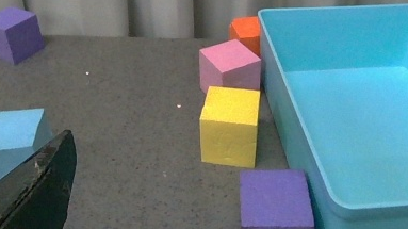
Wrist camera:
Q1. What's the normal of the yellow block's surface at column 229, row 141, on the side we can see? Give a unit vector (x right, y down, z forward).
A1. (-0.18, 0.65, -0.74)

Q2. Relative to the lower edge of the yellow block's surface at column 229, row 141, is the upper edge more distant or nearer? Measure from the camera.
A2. Nearer

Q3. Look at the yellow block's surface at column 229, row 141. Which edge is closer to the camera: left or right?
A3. Right

